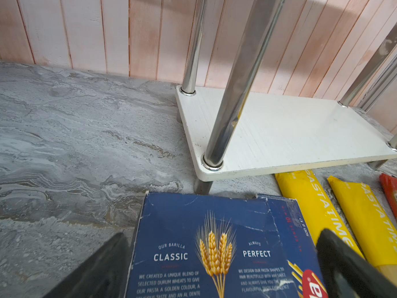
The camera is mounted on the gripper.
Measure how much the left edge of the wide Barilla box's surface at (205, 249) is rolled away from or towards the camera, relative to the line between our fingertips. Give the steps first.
Normal (right, down, forward): x=0.18, y=-0.70, z=-0.69
Line between the fingertips: x=0.99, y=0.00, z=-0.13
Result: 15 deg towards

